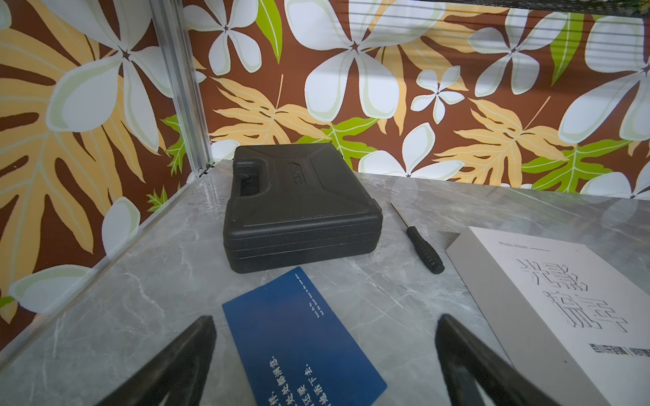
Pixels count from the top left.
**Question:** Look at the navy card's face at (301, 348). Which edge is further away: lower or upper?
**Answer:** upper

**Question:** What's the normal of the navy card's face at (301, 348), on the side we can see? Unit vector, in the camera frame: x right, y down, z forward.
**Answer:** [0.07, -0.82, -0.56]

